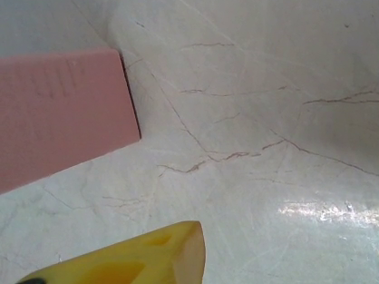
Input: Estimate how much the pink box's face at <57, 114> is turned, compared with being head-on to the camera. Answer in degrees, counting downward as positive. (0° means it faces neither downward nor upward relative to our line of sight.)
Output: 1
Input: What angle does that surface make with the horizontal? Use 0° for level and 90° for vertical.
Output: 90 degrees
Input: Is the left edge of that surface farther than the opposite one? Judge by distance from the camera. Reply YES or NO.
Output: NO
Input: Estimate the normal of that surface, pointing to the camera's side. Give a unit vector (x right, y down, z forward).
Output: (0.70, 0.06, -0.71)
